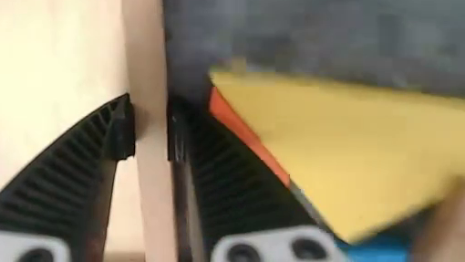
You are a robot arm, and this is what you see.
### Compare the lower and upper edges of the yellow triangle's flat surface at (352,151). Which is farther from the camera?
lower

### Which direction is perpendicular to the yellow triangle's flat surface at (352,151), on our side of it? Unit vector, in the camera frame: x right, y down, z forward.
[0.06, 0.56, -0.83]

